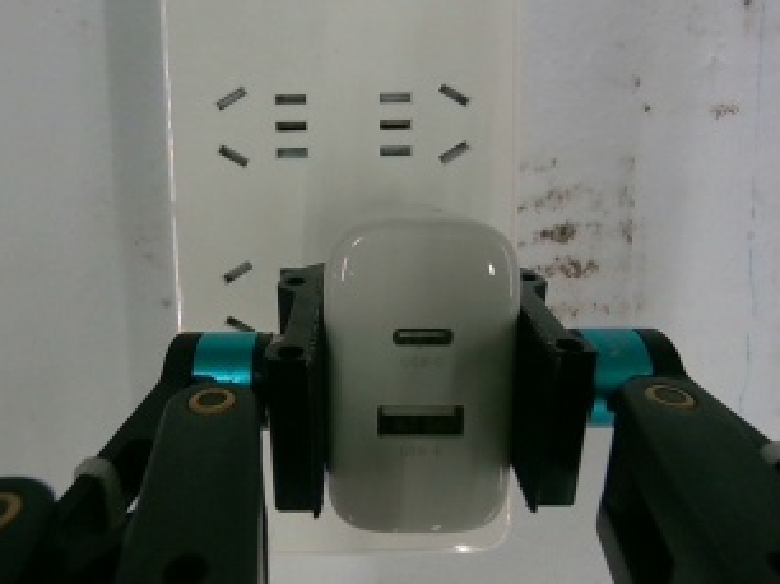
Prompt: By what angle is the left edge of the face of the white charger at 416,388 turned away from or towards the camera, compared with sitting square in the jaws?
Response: Away by 1 degree.

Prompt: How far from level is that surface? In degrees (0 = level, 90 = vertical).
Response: 3 degrees.

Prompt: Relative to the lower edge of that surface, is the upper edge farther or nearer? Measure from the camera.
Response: Nearer.

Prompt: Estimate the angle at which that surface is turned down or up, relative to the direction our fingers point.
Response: Up by 9 degrees.

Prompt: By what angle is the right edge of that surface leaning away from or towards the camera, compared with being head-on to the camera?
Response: Away by 7 degrees.

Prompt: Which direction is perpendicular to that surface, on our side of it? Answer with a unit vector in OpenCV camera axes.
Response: (0.07, 0.18, -0.98)

